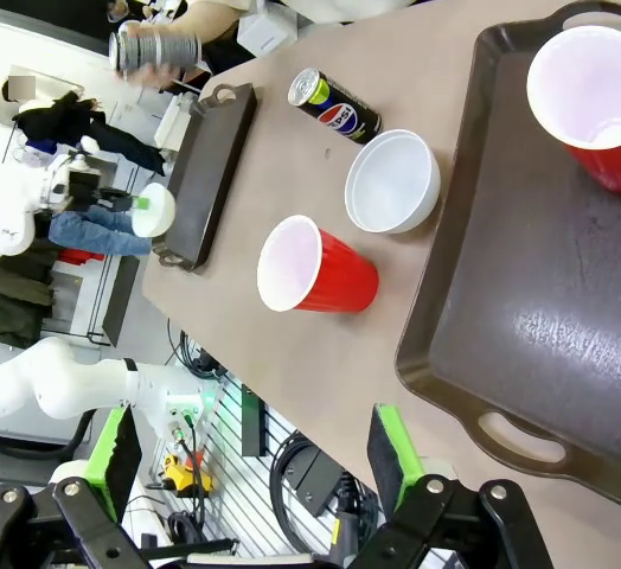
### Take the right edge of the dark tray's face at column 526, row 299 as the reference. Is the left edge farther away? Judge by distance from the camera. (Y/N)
Y

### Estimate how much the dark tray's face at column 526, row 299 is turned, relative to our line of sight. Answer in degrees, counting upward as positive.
11

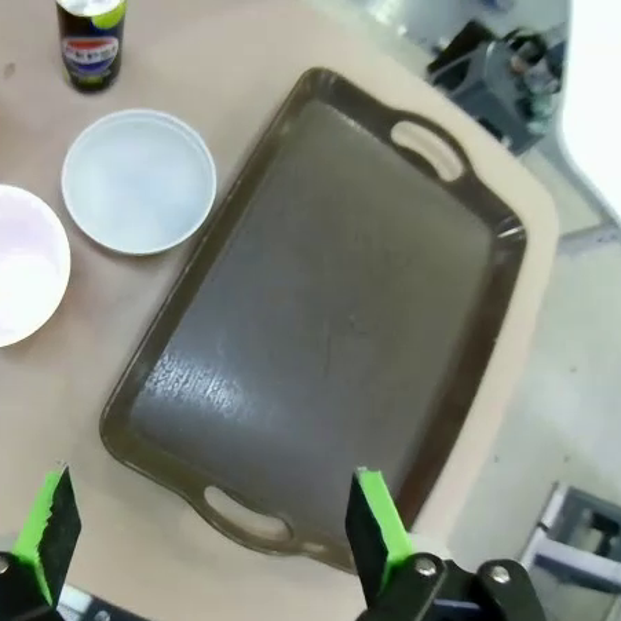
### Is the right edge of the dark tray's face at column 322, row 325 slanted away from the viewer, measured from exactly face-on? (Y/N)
Y

